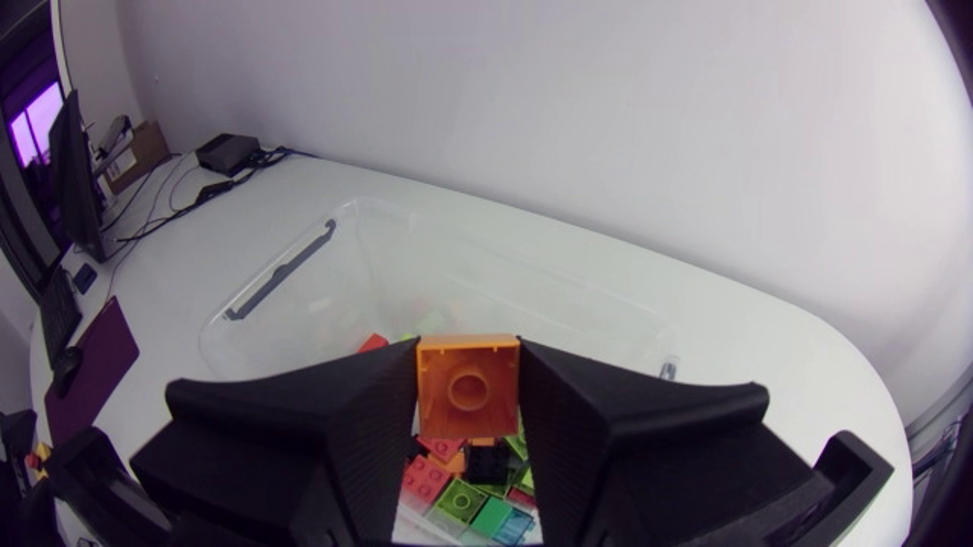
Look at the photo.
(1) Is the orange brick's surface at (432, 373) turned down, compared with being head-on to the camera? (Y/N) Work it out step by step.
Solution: Normal (right, down, forward): [0.10, 0.07, -0.99]
Result: Y
